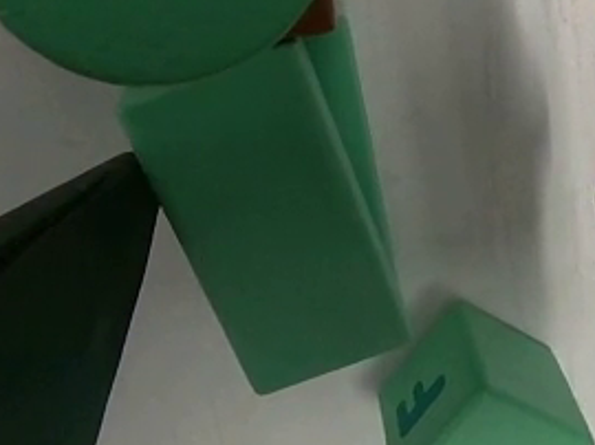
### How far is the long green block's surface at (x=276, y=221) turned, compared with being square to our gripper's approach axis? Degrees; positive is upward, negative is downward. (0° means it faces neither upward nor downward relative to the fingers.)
31

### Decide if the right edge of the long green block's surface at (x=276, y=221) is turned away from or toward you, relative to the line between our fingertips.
Away

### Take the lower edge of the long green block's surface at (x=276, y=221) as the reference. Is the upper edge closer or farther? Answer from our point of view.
Closer

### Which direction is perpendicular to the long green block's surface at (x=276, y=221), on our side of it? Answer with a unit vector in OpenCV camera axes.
[0.03, 0.49, -0.87]

